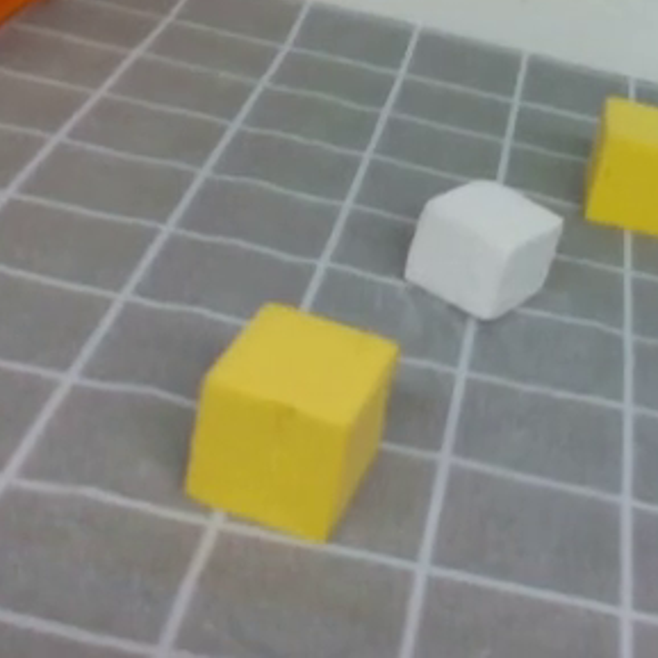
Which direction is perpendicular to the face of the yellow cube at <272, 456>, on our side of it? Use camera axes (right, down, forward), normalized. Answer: [-0.35, 0.51, -0.79]
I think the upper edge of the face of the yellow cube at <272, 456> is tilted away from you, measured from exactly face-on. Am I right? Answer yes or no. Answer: No
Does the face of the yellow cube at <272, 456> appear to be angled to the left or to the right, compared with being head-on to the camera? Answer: To the left
